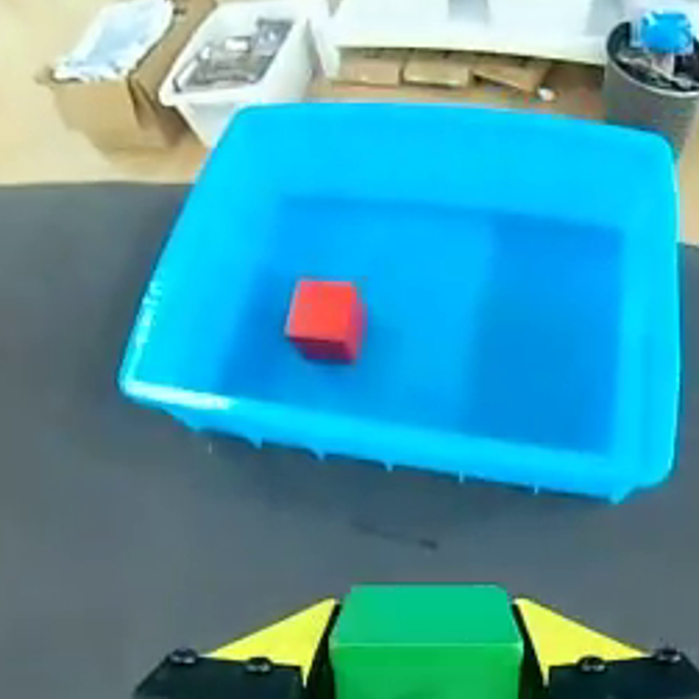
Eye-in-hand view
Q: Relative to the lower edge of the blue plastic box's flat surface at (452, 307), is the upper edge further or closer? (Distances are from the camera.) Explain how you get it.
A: Normal (right, down, forward): x=-0.23, y=-0.39, z=-0.89
Result: Further
